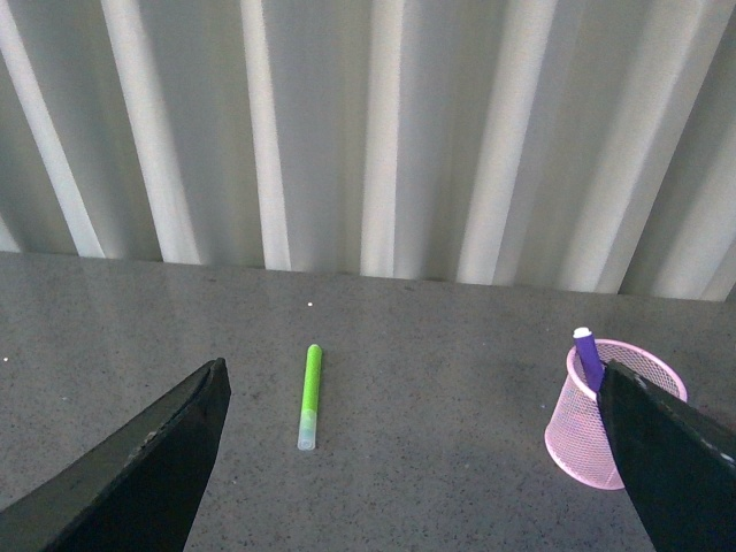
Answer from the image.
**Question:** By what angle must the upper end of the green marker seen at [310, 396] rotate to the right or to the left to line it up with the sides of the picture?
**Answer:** turn it to the left by 5 degrees

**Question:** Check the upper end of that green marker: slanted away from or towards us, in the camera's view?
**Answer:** away from us

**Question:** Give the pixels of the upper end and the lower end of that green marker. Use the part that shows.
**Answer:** [315, 344] and [305, 450]

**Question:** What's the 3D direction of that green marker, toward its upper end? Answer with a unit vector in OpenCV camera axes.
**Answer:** (-0.03, -0.52, 0.85)

